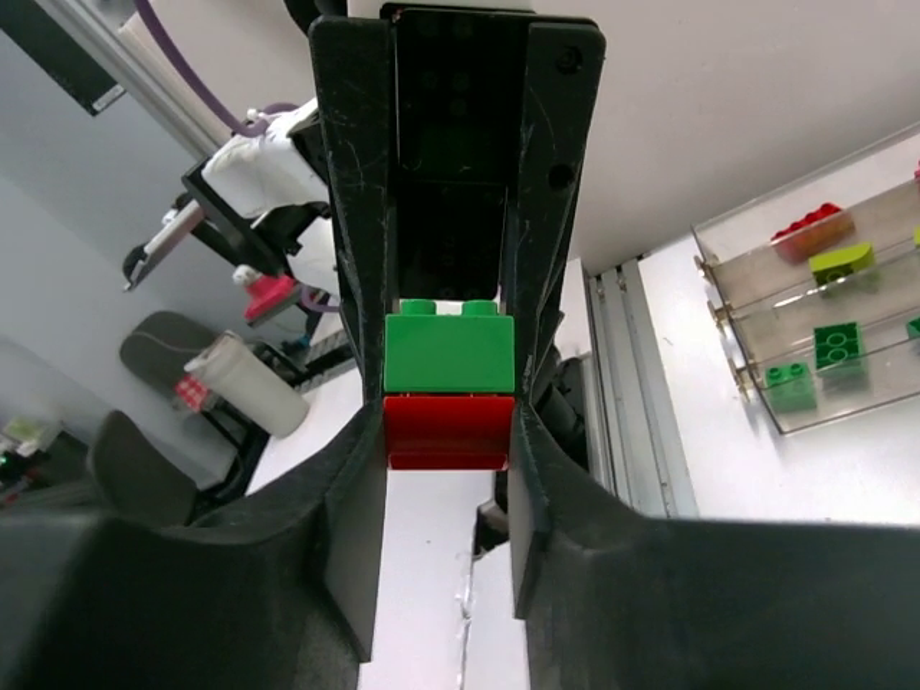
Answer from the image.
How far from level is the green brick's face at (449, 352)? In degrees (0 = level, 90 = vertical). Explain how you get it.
Normal (right, down, forward): x=0.02, y=-0.18, z=-0.98
Up: x=-0.58, y=-0.65, z=-0.49
Result: 54 deg

